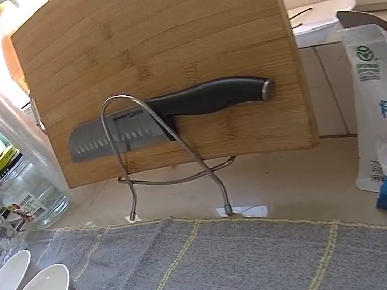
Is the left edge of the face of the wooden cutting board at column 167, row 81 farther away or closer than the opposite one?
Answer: Farther away.
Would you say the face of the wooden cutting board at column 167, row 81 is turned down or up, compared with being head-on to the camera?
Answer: Down.
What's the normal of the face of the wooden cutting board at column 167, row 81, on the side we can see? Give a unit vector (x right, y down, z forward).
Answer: (-0.59, 0.26, -0.77)
